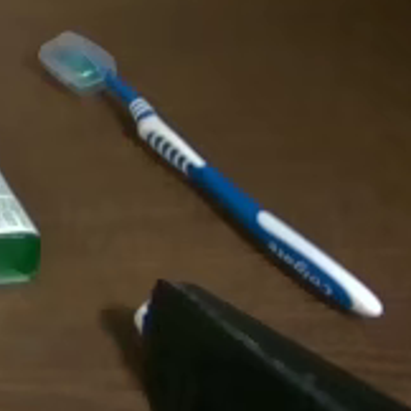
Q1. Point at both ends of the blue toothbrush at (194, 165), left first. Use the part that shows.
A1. (52, 36) and (368, 323)

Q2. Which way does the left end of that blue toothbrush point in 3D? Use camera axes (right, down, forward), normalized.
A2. [-0.57, -0.61, 0.55]

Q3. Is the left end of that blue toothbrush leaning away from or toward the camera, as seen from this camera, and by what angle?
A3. 37° away

